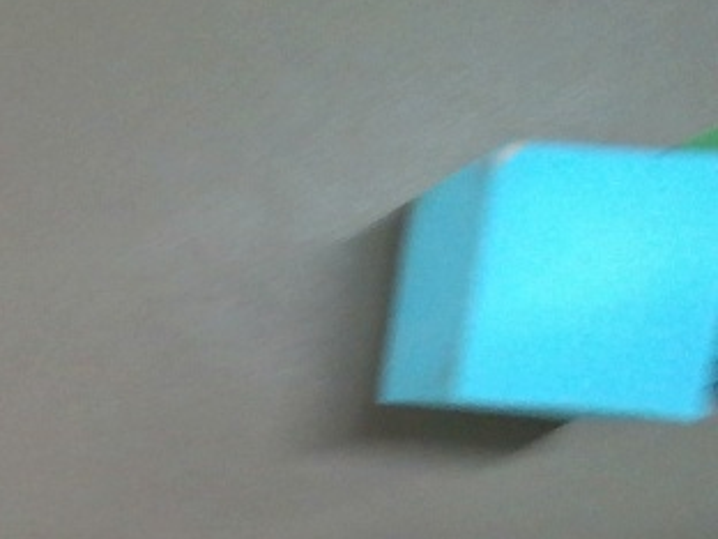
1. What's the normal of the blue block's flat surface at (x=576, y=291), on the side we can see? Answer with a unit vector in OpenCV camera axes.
(0.26, -0.16, -0.95)
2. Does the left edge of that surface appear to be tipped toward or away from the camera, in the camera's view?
Toward the camera
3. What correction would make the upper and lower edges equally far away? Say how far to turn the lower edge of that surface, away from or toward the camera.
Turn it away from the camera by 8 degrees
